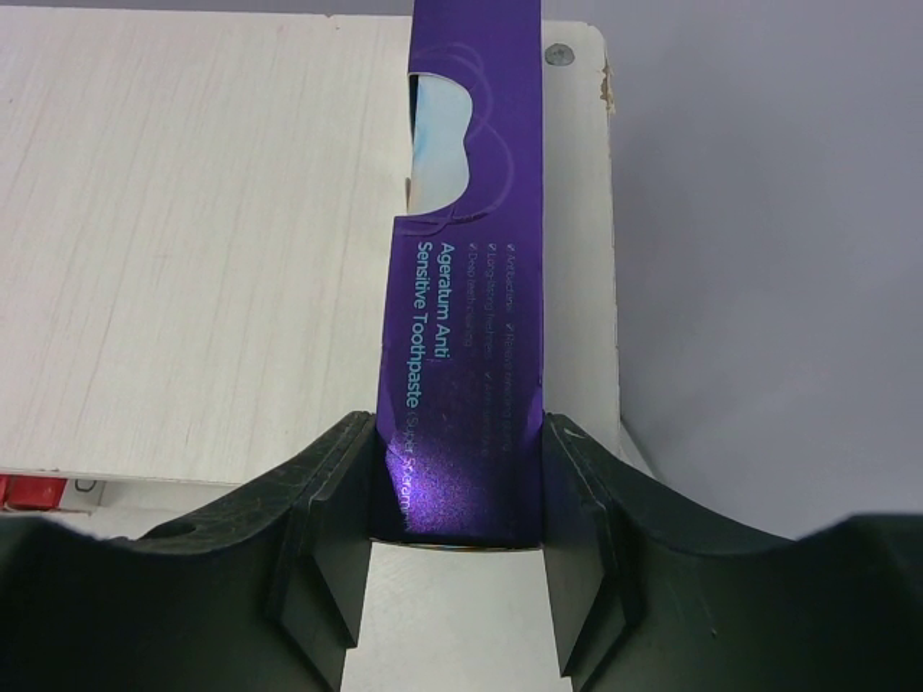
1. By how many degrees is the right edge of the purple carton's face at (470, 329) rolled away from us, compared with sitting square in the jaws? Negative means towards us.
-2
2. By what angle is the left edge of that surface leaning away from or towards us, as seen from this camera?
1 degree away
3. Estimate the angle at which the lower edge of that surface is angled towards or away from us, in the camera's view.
21 degrees towards
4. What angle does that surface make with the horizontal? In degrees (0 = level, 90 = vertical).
1 degree
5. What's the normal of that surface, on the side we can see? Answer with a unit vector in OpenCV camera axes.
[-0.03, -0.33, -0.94]
